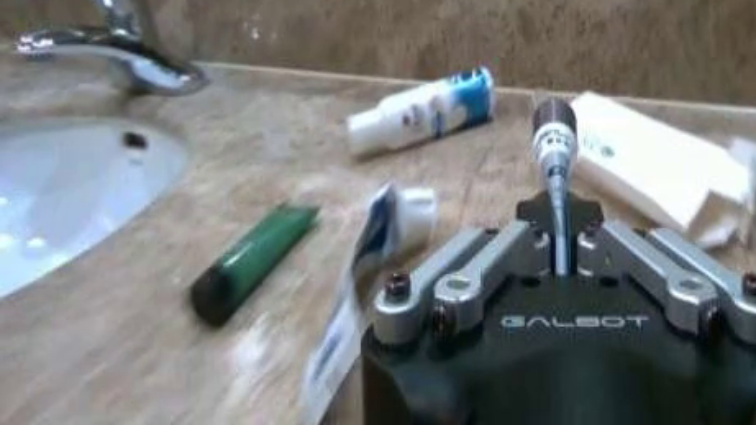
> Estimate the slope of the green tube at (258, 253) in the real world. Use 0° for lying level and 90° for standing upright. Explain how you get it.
Ends: right (313, 200); left (196, 312)
Axis, left to right (right, down, forward): [0.47, -0.43, 0.77]
Up: [-0.57, 0.42, -0.71]
Result: 83°
